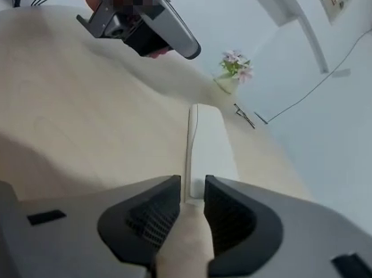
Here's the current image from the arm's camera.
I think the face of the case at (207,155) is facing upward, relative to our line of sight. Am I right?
yes
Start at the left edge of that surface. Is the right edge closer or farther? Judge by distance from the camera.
farther
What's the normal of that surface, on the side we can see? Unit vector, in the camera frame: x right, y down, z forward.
[0.28, -0.63, -0.72]
